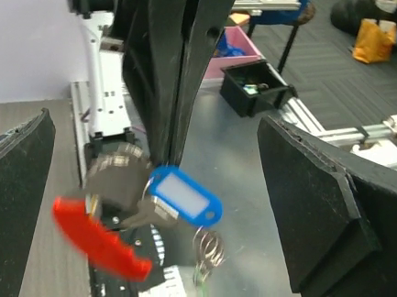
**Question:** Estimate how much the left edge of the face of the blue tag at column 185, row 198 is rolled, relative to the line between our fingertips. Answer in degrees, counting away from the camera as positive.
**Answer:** 6

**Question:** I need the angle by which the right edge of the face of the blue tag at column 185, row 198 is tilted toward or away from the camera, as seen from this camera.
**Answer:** 2 degrees toward.

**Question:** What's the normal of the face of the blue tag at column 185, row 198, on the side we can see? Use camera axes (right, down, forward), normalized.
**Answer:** [0.01, 0.03, -1.00]

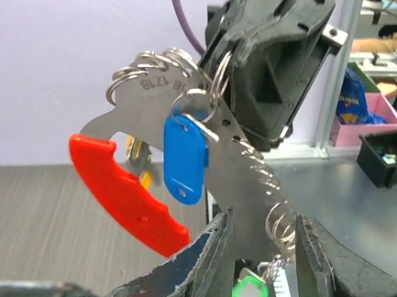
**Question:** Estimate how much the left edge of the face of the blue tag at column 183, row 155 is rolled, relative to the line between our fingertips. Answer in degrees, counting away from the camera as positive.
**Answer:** -3

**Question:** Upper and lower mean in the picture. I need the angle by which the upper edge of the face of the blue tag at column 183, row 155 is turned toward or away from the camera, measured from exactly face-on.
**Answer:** 17 degrees toward.

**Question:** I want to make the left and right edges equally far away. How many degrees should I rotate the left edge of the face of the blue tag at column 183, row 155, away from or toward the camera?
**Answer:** Turn it 11 degrees toward the camera.

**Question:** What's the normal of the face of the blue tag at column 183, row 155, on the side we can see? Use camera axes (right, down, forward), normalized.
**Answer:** [-0.14, 0.27, -0.95]

